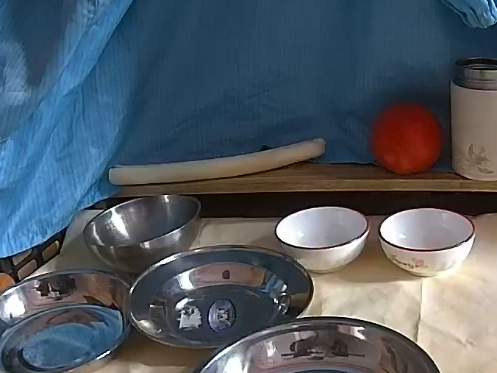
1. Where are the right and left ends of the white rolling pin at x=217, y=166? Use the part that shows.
x=325, y=154 and x=109, y=182
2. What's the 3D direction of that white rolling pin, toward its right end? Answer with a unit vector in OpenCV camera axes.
[0.98, -0.11, -0.18]
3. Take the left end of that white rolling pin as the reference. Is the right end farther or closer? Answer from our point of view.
closer
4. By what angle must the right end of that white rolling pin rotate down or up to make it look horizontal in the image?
turn it down by 7°
